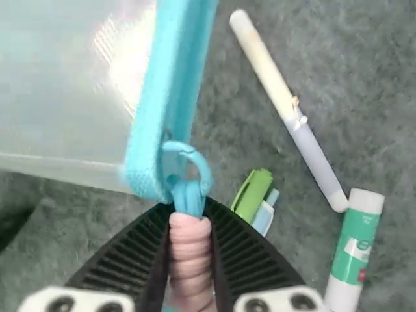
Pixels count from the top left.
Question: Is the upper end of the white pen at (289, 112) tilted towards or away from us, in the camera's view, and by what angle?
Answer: Towards us by 7°

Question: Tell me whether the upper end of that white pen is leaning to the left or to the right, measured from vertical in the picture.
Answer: To the left

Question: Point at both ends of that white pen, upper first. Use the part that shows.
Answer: (234, 12) and (344, 211)

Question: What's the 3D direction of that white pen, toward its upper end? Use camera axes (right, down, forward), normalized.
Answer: (-0.51, -0.85, -0.09)

